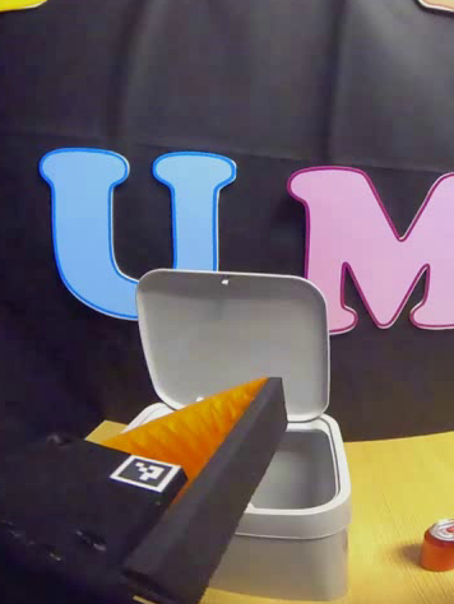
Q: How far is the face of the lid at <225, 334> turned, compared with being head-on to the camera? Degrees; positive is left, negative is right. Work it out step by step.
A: Normal (right, down, forward): (-0.15, 0.36, -0.92)
Result: 10
